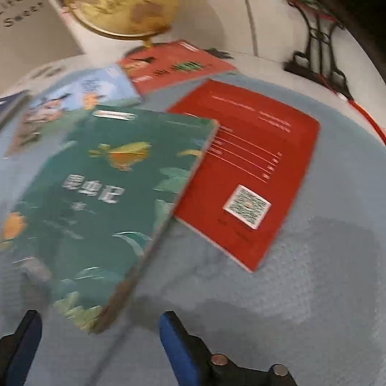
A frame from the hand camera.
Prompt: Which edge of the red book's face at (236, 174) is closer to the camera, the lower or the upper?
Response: Lower.

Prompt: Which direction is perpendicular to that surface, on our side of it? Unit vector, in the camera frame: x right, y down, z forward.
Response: [-0.06, -0.60, -0.80]

